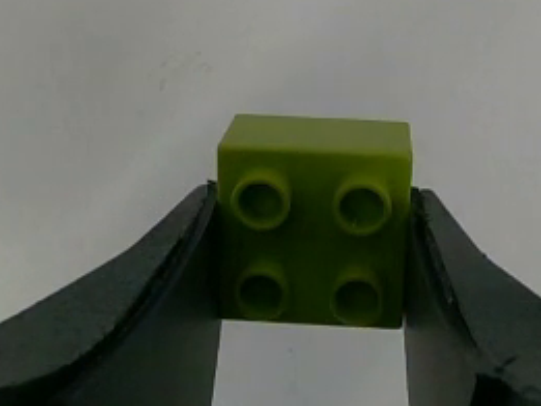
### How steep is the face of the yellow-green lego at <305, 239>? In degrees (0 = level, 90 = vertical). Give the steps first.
Normal (right, down, forward): [-0.12, 0.34, -0.93]
Up: [0.26, -0.07, -0.96]
Result: 33°

